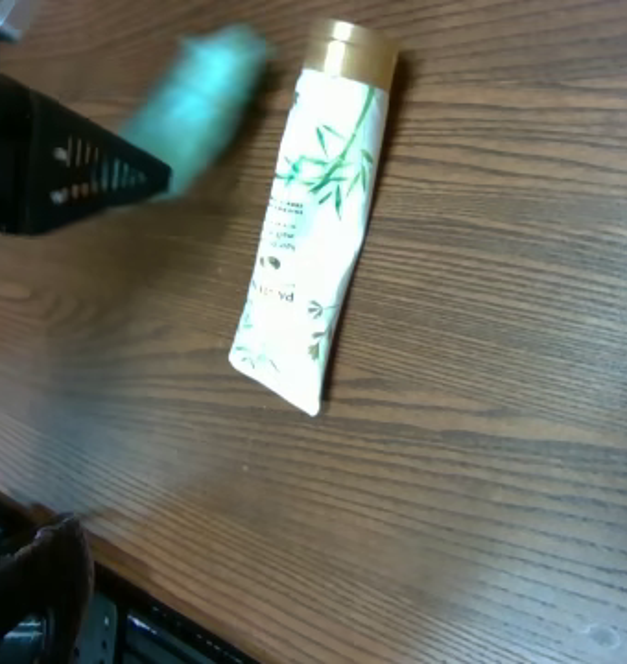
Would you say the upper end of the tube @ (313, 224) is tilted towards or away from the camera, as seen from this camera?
towards

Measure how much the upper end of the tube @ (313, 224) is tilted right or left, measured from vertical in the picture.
14° right

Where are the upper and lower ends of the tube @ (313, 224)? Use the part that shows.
(364, 28) and (268, 405)

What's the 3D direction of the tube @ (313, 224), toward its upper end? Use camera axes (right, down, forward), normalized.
x=0.24, y=-0.91, z=-0.34

